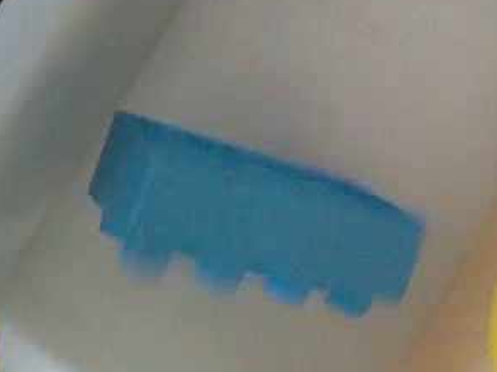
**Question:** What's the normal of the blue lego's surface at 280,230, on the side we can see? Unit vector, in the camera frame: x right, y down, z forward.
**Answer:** x=0.17, y=0.18, z=-0.97

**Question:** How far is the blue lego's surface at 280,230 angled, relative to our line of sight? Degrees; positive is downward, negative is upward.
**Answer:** 14

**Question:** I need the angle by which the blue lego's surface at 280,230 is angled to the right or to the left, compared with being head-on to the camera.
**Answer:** to the right by 13 degrees

